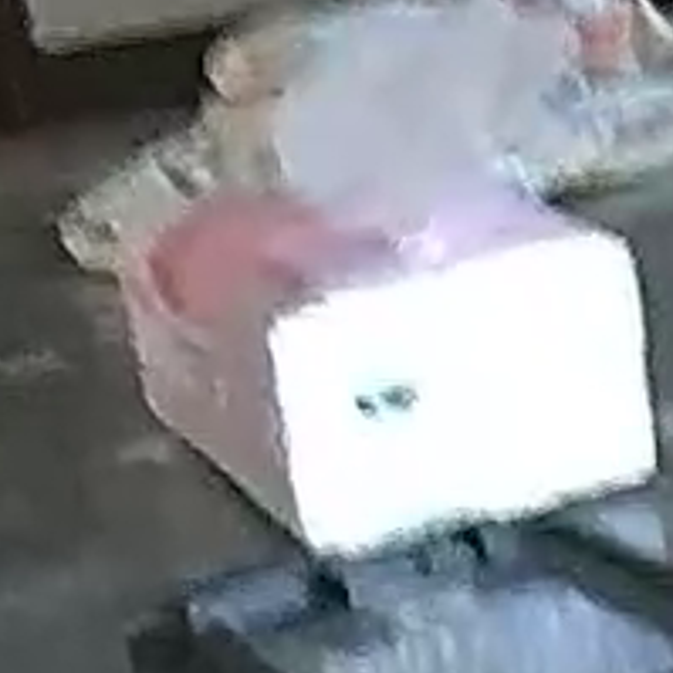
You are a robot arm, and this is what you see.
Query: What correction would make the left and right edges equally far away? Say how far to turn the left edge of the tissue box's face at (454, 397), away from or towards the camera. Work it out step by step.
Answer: Normal (right, down, forward): [0.30, 0.05, -0.95]
Result: Turn it 20 degrees away from the camera.
